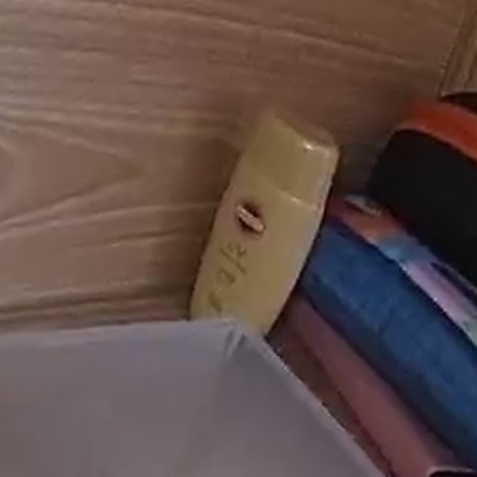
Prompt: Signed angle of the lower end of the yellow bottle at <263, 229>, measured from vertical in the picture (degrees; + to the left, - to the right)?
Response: 22

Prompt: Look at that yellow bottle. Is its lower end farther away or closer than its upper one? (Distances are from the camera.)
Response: farther away

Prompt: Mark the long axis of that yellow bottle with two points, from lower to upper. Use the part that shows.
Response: <219, 331> and <303, 126>

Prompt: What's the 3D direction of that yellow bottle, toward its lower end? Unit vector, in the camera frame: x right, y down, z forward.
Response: (-0.37, 0.85, 0.36)

